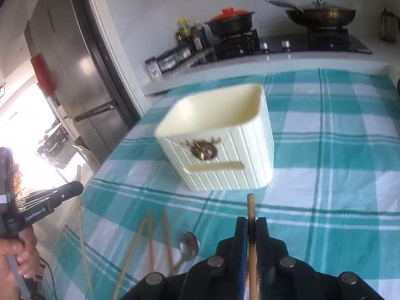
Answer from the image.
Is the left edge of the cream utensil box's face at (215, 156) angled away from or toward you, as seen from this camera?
away from me

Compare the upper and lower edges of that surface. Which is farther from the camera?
the lower edge

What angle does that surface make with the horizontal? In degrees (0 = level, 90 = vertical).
90°

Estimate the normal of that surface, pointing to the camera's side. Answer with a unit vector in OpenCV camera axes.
[-0.27, 0.68, -0.68]

